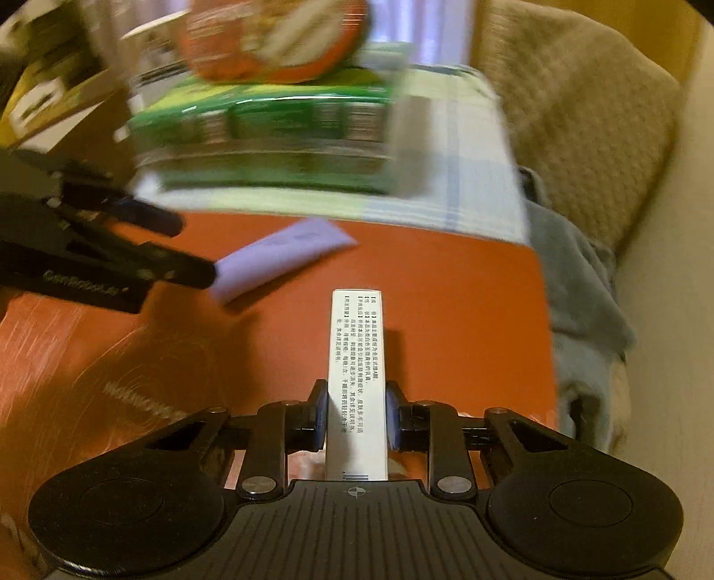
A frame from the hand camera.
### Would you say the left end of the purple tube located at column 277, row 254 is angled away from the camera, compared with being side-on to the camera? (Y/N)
N

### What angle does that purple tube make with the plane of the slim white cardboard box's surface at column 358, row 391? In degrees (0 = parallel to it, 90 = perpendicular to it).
9°.

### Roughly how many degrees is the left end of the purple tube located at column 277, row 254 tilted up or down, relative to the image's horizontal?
Down by 26°.

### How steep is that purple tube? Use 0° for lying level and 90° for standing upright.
10°.

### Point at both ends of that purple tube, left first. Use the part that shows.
column 209, row 289 and column 347, row 222

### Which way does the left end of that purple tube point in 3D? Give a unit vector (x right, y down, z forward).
[-0.73, 0.44, -0.52]

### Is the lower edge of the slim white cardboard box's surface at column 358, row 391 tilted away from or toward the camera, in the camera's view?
Toward.

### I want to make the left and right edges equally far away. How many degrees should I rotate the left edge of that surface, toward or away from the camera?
Turn it toward the camera by 1°.

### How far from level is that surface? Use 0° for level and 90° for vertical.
1°.

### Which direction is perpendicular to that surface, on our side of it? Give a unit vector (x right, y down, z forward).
[-0.03, -0.61, -0.79]

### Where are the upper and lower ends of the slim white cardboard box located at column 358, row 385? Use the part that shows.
column 356, row 289 and column 359, row 480

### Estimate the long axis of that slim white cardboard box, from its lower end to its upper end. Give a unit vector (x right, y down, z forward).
[-0.01, -0.79, 0.61]

